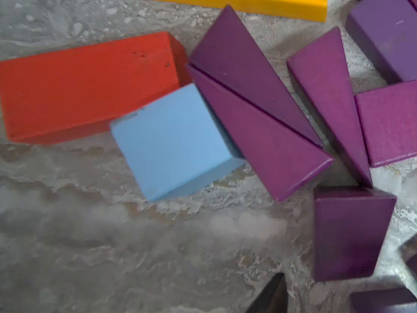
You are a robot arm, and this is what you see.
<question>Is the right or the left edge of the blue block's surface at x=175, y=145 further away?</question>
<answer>The left edge.</answer>
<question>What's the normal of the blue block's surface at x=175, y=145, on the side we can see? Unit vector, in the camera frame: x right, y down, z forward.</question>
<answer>[-0.35, -0.05, -0.93]</answer>
